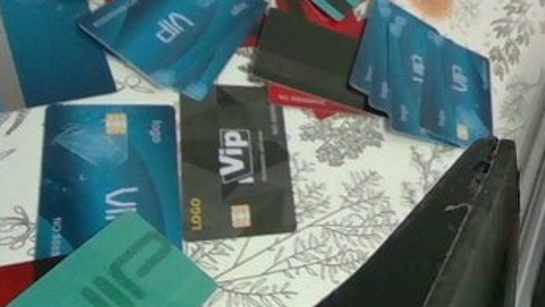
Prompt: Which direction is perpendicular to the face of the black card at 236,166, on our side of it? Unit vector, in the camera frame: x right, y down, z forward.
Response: x=0.36, y=-0.46, z=-0.81

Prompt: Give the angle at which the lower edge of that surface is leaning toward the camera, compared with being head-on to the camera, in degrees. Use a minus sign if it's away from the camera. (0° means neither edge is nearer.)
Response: 29

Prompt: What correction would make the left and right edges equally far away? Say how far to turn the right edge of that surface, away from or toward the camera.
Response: turn it 22° toward the camera

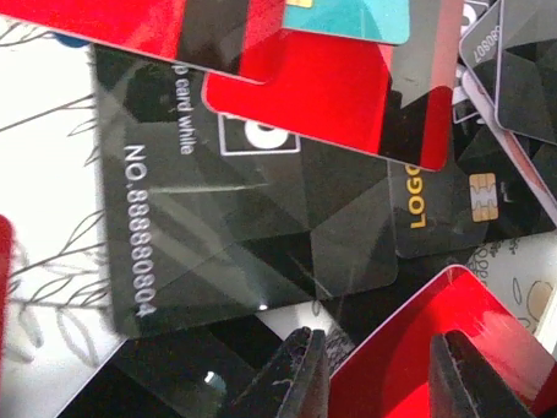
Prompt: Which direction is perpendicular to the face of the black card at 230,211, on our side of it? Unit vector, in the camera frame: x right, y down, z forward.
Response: x=0.37, y=0.00, z=-0.93

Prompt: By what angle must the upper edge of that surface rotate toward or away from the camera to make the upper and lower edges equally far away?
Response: 0°

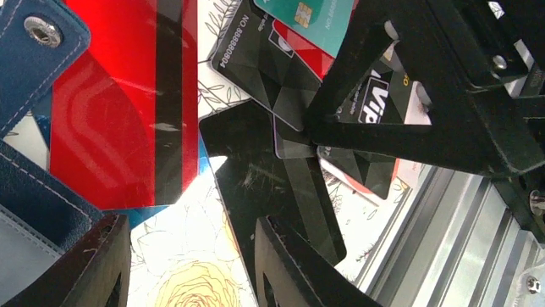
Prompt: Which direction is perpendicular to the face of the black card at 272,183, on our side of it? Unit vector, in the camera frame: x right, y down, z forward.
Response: x=0.63, y=0.00, z=-0.78

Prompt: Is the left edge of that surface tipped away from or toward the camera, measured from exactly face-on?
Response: toward

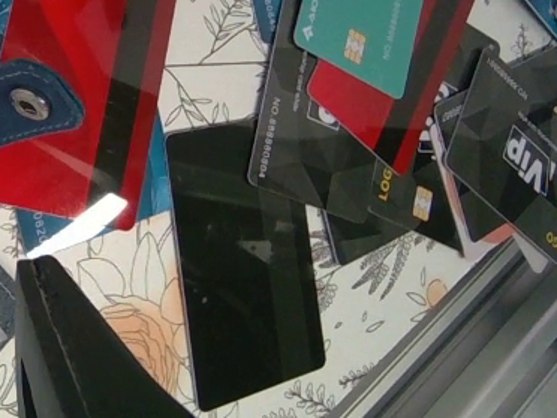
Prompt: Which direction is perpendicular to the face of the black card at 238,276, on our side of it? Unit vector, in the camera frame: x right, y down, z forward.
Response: x=0.72, y=0.10, z=-0.69

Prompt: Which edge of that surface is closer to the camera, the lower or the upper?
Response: upper

